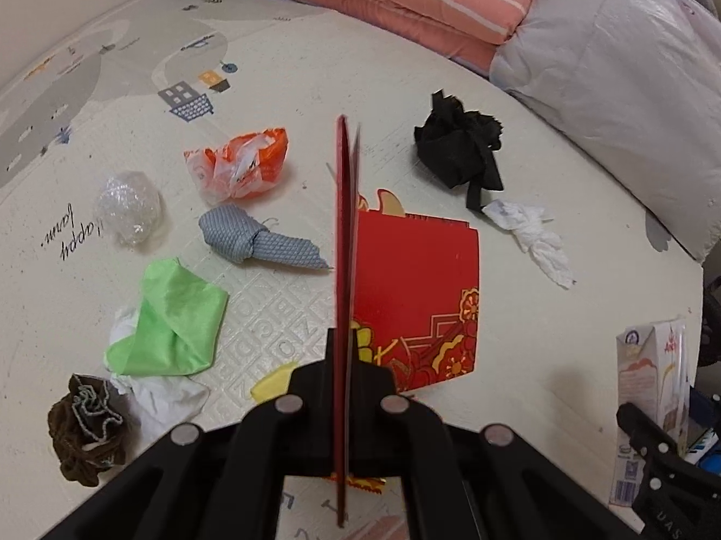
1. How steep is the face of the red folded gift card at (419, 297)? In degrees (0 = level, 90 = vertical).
31 degrees.
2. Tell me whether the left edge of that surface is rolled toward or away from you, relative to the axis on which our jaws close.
Toward.
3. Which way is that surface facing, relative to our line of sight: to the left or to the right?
Right.
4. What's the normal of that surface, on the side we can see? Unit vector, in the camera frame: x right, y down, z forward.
[0.46, -0.02, -0.89]
